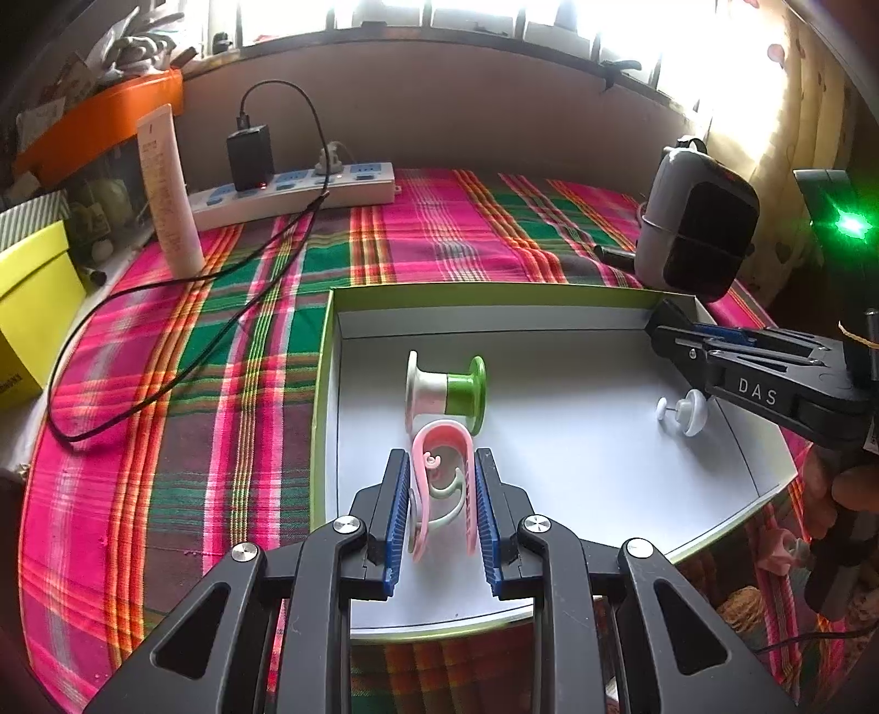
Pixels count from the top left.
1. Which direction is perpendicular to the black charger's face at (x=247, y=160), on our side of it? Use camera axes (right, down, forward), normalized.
[0.30, 0.72, -0.63]
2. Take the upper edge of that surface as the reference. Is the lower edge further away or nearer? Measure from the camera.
Further away.
